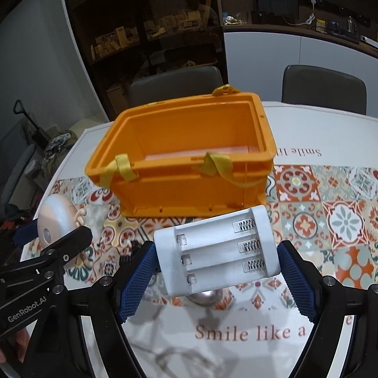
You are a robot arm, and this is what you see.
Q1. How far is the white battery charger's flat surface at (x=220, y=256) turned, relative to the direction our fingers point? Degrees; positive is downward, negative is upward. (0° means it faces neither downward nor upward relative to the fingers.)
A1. -28

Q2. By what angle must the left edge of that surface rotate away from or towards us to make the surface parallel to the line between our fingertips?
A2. turn it towards us by 2°

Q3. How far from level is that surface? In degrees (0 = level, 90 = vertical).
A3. 22°

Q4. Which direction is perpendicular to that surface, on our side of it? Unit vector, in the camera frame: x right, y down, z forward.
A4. x=-0.19, y=-0.25, z=-0.95

